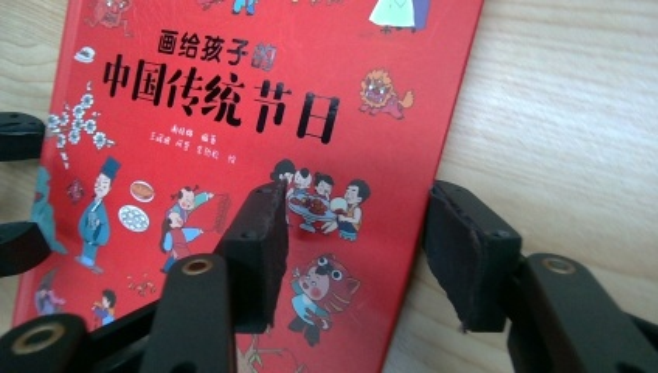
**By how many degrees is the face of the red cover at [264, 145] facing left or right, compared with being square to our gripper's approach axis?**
19° left

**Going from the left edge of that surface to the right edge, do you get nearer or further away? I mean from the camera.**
nearer

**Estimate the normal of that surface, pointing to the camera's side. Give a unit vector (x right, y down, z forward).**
(-0.31, 0.00, -0.95)

